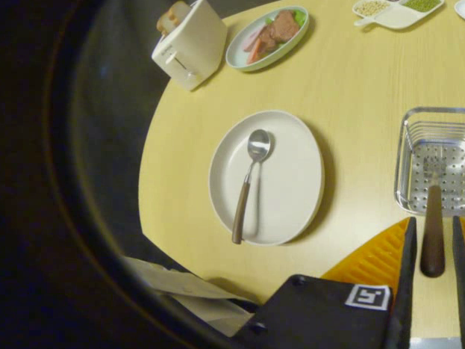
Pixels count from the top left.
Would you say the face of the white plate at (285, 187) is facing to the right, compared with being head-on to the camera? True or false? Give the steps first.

Normal (right, down, forward): (-0.73, -0.20, -0.66)
Result: false

